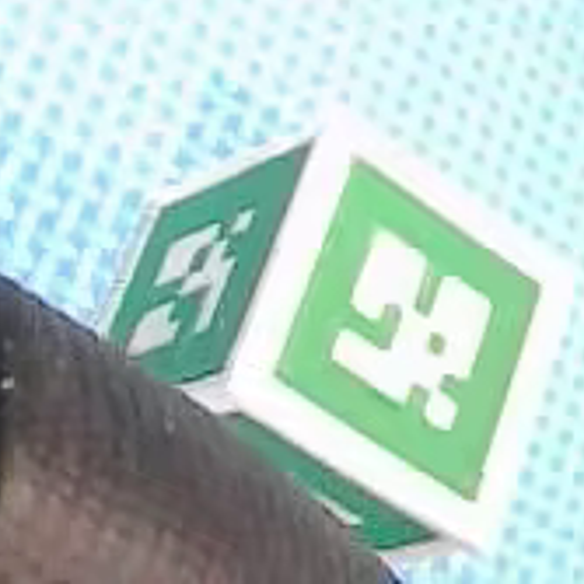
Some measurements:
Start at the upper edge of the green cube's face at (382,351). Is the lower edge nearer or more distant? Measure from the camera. nearer
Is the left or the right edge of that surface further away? the right edge
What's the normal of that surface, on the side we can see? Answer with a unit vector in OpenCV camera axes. x=0.60, y=-0.20, z=-0.78
